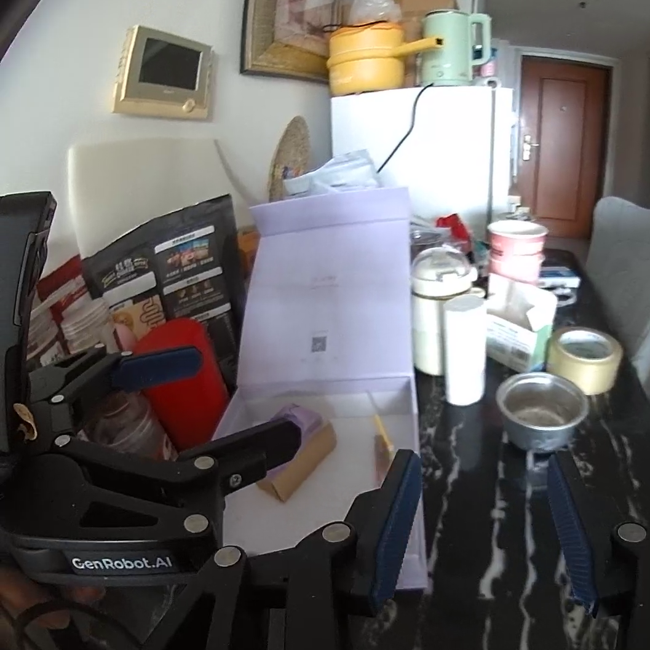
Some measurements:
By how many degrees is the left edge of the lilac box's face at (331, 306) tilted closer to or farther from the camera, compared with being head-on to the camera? 17° farther
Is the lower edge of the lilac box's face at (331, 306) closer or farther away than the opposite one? closer
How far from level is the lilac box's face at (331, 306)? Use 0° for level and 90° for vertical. 39°
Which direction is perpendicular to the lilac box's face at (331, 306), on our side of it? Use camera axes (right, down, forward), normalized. x=-0.28, y=-0.40, z=-0.87
